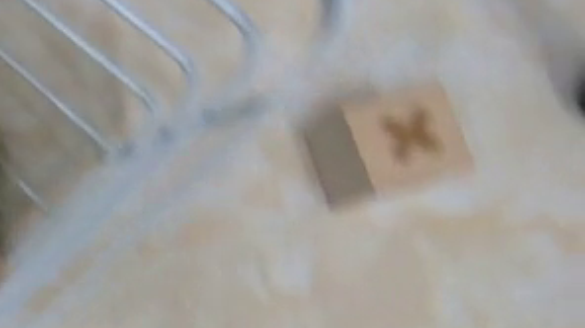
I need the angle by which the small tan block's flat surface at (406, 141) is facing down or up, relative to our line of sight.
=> up by 14°
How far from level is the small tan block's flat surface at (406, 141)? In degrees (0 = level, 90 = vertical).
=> 2°
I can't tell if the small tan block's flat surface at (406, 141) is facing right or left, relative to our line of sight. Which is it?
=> right
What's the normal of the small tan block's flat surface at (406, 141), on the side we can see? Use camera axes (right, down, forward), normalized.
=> x=0.32, y=-0.21, z=-0.92
